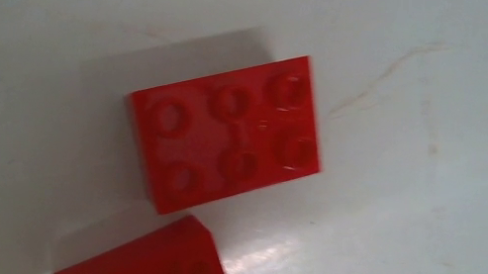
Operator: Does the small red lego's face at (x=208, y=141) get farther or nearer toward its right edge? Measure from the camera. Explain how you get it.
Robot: Normal (right, down, forward): [0.38, 0.03, -0.93]
Result: Farther.
